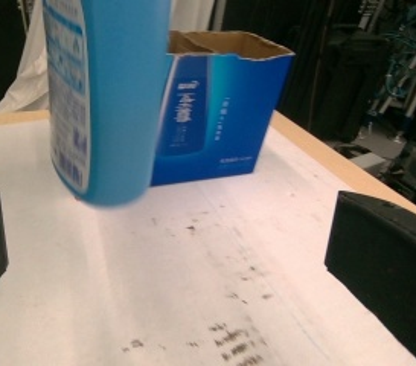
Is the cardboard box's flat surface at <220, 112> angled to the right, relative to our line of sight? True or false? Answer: True.
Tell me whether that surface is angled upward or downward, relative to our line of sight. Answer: Downward.
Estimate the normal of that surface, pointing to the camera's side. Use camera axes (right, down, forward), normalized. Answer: (0.41, 0.60, -0.68)
